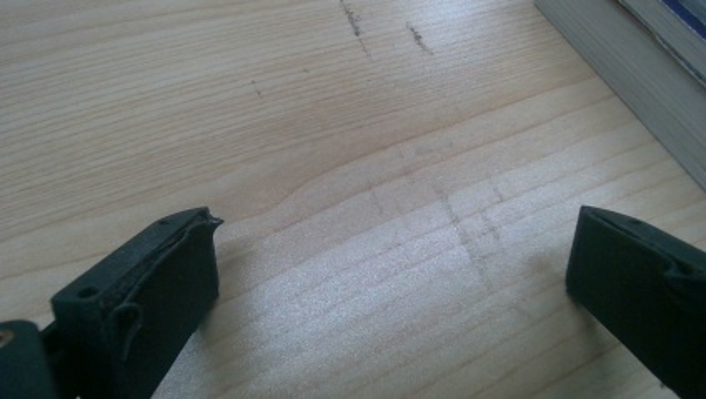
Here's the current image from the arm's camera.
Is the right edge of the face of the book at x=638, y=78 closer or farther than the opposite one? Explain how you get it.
Normal (right, down, forward): (-0.93, 0.32, -0.15)
Result: closer
